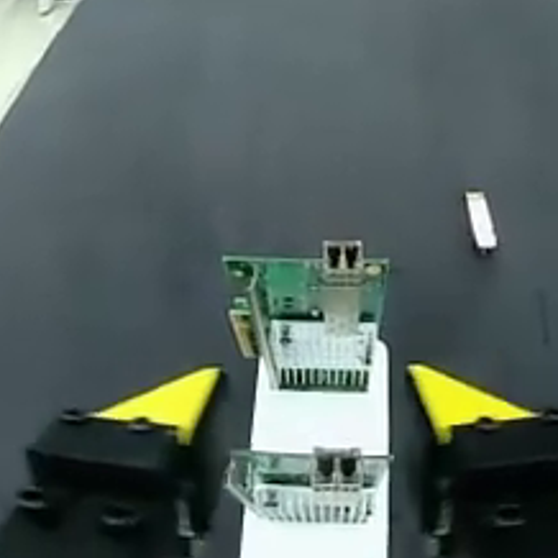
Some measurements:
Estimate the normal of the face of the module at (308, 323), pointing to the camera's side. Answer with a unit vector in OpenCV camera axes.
(-0.16, 0.85, -0.50)
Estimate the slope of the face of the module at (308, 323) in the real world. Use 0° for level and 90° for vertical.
90°
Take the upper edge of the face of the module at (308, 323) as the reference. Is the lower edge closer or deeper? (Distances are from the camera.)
deeper
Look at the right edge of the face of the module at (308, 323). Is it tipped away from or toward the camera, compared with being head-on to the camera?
toward
